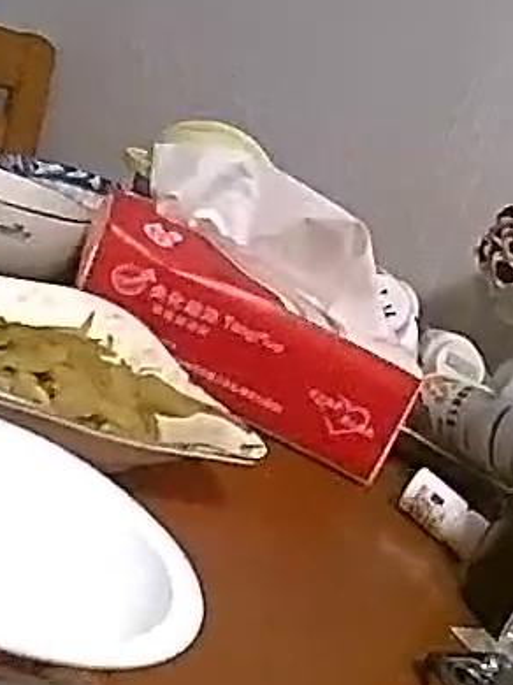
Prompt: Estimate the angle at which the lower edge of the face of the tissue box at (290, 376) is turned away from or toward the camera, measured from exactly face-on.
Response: 20° away

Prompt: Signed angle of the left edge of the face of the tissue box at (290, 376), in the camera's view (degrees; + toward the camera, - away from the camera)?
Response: 7

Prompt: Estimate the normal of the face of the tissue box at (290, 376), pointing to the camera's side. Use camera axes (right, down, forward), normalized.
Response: [0.09, 0.31, -0.95]

